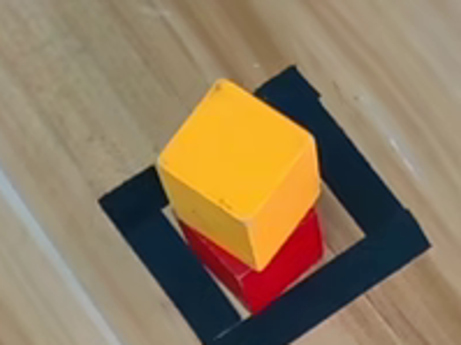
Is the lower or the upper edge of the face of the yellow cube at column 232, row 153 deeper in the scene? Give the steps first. Normal (right, down, forward): (-0.17, -0.48, -0.86)
Result: the upper edge
